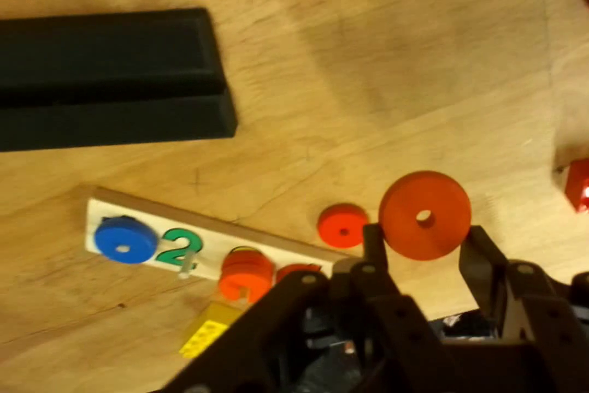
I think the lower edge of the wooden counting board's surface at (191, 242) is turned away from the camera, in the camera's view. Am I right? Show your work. Normal (right, down, forward): x=-0.06, y=0.66, z=-0.75
Result: Yes.
